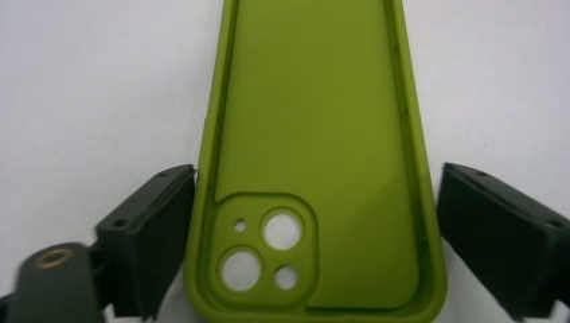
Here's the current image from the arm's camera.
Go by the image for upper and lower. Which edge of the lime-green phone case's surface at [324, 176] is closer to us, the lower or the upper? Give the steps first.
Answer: Normal (right, down, forward): (-0.02, -0.36, -0.93)
Result: The lower edge
